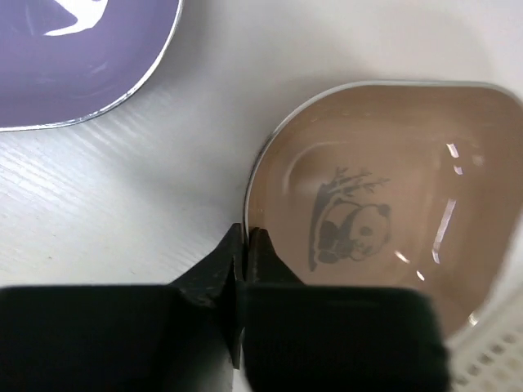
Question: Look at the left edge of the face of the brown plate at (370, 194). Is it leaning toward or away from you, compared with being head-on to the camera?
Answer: toward

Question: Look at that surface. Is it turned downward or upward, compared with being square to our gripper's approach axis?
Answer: up

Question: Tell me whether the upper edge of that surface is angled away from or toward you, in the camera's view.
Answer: toward

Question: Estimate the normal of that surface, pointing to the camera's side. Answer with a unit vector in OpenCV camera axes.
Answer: [0.17, 0.31, -0.93]

